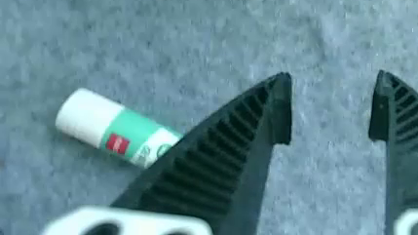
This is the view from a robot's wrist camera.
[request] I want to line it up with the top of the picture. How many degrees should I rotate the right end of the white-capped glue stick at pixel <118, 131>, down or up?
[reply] Turn it 24° up
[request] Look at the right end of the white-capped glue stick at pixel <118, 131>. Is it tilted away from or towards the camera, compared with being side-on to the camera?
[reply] Towards
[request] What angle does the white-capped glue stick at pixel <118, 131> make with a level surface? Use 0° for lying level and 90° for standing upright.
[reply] 3°
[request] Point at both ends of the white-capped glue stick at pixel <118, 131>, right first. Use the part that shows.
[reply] <172, 154> and <61, 106>
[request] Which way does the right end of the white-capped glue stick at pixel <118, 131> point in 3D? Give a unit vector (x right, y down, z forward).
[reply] [0.90, 0.41, -0.15]
